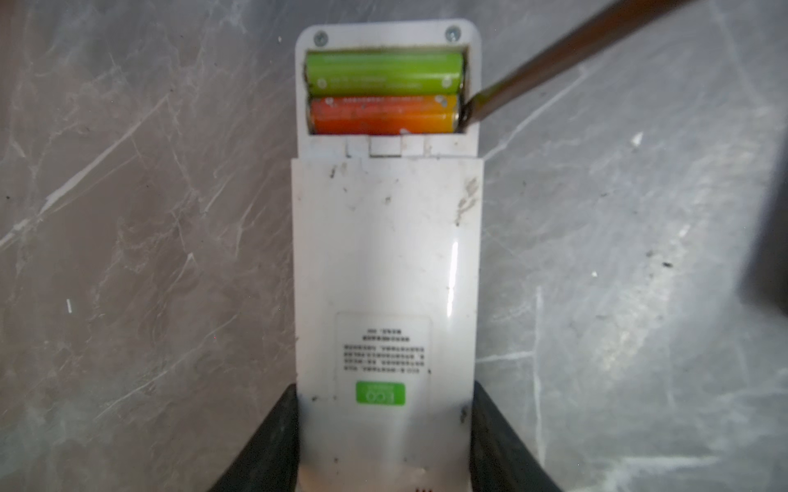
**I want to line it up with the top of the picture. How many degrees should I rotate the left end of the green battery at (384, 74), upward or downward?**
turn it down by 1°

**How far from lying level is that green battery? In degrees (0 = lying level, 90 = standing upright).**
13°

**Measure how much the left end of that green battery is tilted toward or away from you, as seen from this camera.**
away by 7°

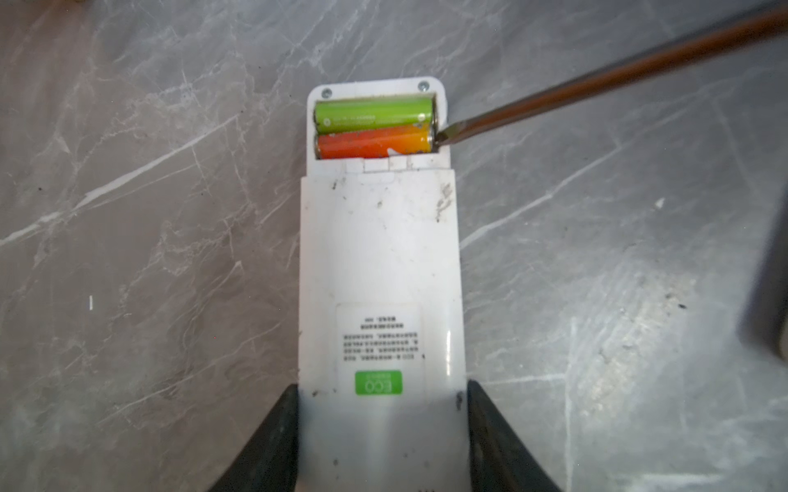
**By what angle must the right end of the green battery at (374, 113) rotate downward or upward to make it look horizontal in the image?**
turn it down by 6°

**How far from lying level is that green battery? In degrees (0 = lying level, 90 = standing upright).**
12°

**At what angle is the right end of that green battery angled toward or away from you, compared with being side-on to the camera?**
toward by 4°

